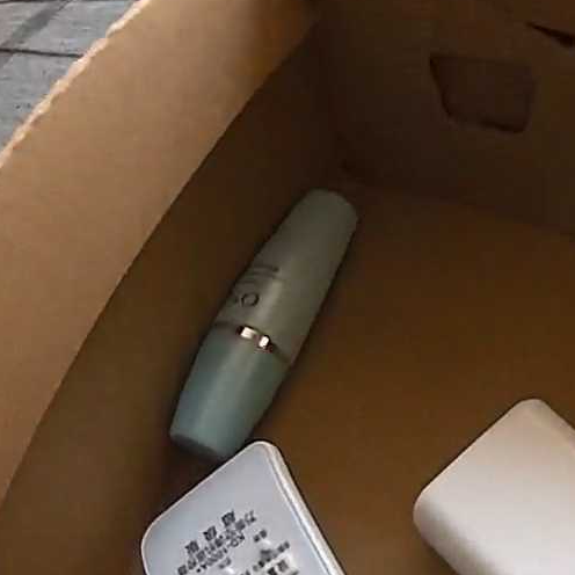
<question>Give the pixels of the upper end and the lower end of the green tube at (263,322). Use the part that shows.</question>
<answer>(334,192) and (200,456)</answer>
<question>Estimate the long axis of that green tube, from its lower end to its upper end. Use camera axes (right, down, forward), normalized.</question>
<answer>x=0.42, y=-0.81, z=0.41</answer>
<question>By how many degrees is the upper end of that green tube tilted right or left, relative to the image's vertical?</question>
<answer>27 degrees right</answer>
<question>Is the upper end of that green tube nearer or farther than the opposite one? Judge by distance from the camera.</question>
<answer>Farther</answer>
